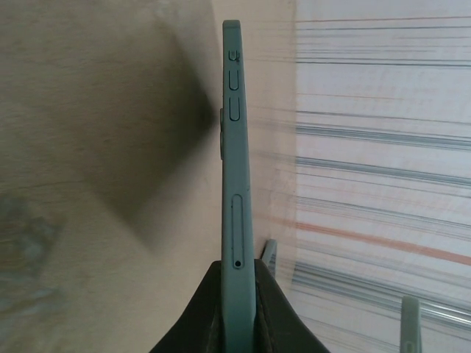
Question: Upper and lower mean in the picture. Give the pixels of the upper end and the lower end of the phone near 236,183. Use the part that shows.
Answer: 233,20 and 240,352

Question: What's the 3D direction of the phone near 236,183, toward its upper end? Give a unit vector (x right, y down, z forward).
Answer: x=-0.02, y=-0.88, z=0.47

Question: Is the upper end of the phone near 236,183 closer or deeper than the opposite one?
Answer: Deeper

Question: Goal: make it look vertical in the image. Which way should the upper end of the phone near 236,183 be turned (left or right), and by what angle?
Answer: Turn it right by 1 deg

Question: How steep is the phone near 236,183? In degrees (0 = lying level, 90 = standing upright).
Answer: 18 deg

